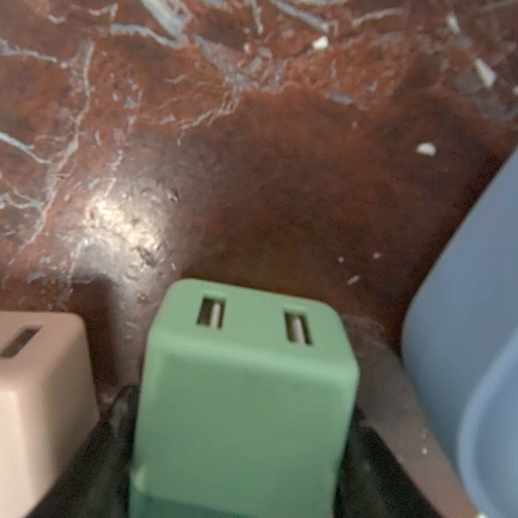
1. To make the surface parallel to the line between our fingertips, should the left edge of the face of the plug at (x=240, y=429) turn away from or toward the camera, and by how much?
turn it toward the camera by 2°
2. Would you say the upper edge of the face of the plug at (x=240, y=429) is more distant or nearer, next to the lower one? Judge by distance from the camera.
nearer
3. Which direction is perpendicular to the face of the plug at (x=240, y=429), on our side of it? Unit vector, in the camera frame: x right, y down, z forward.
(0.05, 0.31, -0.95)
